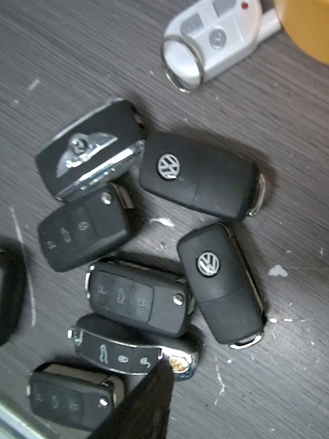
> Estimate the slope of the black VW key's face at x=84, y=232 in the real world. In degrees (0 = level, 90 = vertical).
2 deg
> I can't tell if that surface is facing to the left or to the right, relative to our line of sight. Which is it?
Left
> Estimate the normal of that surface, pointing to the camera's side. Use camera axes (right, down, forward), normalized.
(-0.55, 0.11, -0.83)
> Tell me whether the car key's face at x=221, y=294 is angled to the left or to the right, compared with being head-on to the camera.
Left
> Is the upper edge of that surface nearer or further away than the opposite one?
Nearer
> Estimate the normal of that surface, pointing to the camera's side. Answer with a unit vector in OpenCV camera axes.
(-0.48, 0.16, -0.86)
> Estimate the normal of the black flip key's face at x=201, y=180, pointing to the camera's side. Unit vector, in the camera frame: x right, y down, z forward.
(-0.45, 0.10, -0.89)
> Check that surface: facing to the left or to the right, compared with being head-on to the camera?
Left
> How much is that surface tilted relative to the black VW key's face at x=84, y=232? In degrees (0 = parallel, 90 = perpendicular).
6 deg
